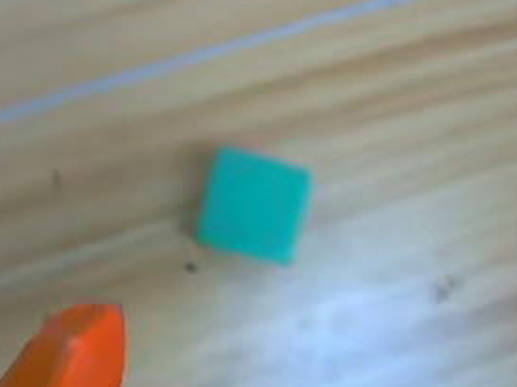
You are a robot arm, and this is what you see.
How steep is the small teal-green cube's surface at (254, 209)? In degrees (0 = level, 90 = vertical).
1 degree
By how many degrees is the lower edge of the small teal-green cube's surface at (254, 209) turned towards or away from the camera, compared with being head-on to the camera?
0 degrees
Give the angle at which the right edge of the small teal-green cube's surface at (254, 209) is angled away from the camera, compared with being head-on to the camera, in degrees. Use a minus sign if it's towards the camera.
5
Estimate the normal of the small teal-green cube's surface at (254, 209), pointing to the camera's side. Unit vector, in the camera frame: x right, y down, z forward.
[0.09, -0.03, -1.00]
